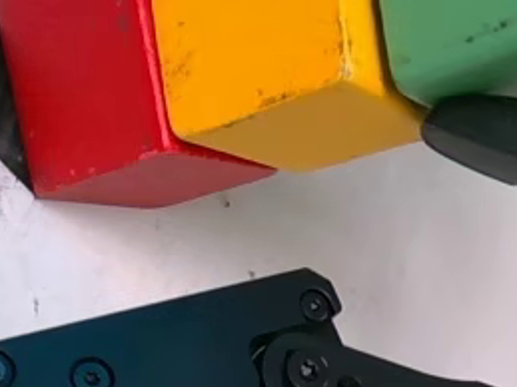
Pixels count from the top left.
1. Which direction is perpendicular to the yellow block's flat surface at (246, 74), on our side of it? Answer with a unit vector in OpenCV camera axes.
[-0.57, -0.08, -0.82]
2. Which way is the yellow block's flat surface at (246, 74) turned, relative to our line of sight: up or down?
up
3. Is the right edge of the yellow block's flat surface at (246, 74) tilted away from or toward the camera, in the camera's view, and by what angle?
36° toward the camera
